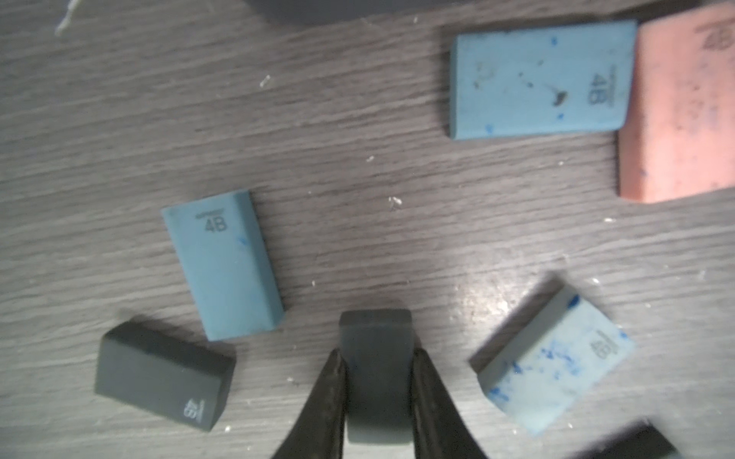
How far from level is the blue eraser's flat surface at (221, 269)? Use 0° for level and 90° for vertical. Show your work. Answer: Normal (right, down, forward): (-0.07, 0.23, -0.97)
Up: (-0.06, 0.24, -0.97)
Result: 0°
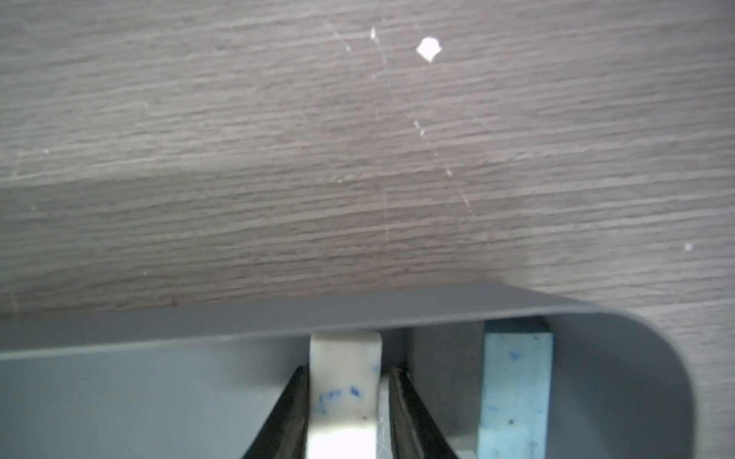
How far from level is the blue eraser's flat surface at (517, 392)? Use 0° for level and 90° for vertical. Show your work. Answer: Normal (right, down, forward): (0.04, 0.09, -1.00)
Up: (0.03, 0.10, -0.99)
Result: 1°
